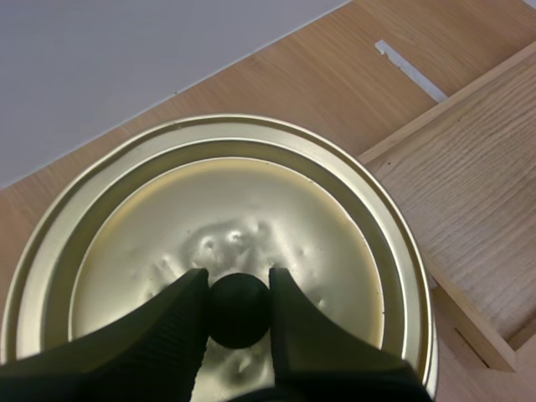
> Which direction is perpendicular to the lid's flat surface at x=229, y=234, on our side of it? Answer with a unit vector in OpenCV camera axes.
[0.08, -0.19, -0.98]
